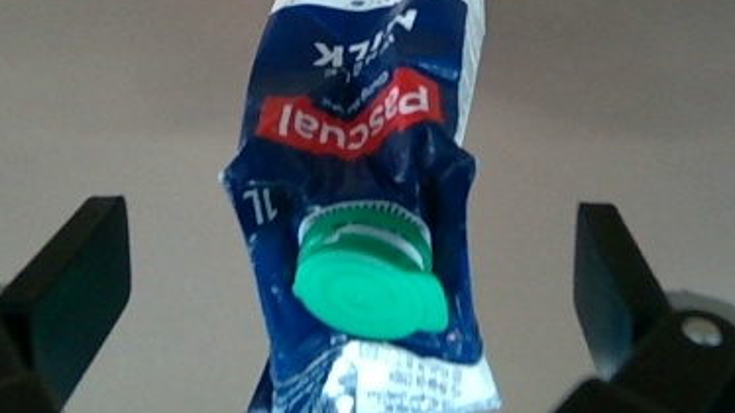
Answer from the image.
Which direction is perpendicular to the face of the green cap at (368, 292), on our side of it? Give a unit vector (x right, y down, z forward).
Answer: x=-0.22, y=0.72, z=-0.66
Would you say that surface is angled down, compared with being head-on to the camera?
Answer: Yes
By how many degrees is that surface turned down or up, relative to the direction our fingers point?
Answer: Down by 21°
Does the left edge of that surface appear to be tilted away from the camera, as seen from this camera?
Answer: Yes
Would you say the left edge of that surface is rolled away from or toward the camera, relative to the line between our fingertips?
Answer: Away
